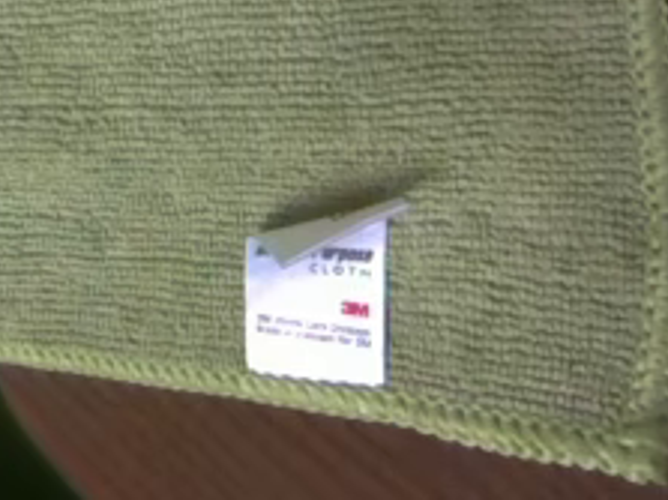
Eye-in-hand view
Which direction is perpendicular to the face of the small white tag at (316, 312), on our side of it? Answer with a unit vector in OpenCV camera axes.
x=0.01, y=0.48, z=-0.88
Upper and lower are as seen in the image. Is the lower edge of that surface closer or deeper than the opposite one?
deeper
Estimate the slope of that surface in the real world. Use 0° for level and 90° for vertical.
1°
